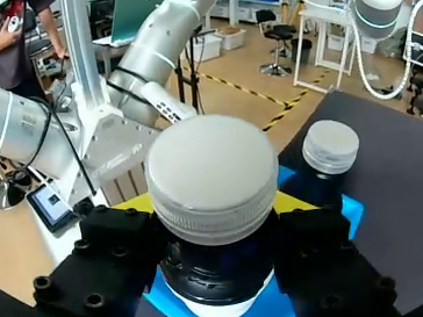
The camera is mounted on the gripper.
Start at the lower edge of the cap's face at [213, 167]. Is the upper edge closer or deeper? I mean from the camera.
Deeper

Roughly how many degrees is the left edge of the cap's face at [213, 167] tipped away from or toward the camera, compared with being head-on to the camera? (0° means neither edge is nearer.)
5° away from the camera

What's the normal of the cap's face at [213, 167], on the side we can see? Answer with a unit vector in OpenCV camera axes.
x=-0.07, y=-0.55, z=-0.83

